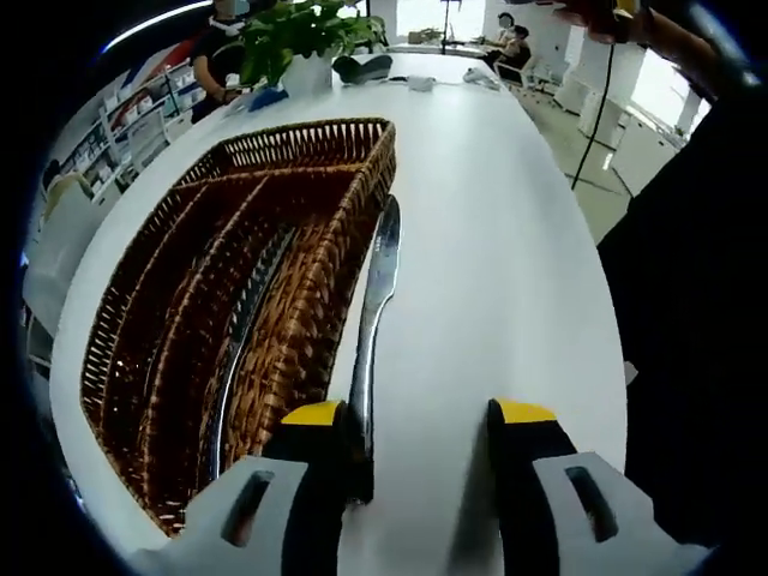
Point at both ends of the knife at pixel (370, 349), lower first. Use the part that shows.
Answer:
(357, 501) and (392, 196)
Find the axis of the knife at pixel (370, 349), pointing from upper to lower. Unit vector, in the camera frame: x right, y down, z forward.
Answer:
(-0.10, 0.84, -0.53)
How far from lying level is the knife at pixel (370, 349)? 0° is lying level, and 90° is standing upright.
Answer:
1°.
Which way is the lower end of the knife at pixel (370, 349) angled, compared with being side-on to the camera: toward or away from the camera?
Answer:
Toward.
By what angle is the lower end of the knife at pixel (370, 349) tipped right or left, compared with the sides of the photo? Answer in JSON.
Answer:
{"direction": "left", "degrees": 7}
